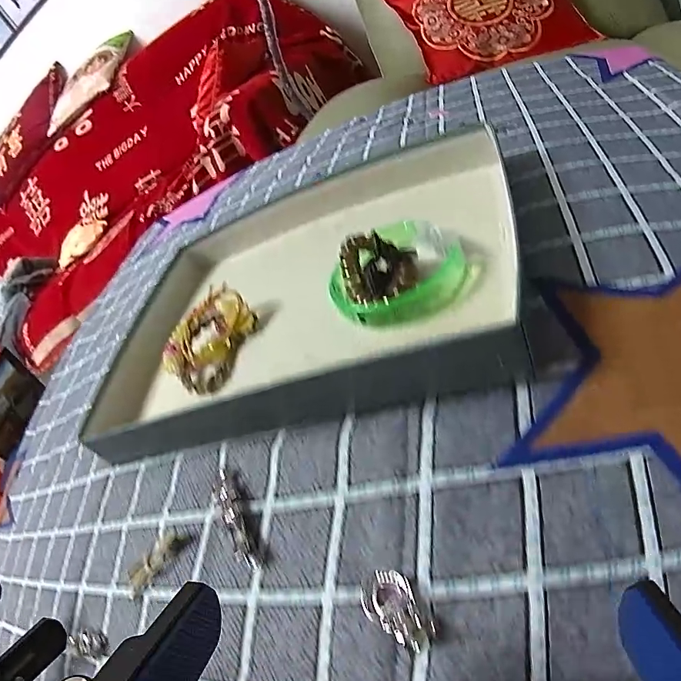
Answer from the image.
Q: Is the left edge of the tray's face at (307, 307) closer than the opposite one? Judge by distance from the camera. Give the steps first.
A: Normal (right, down, forward): (-0.48, -0.65, -0.59)
Result: no
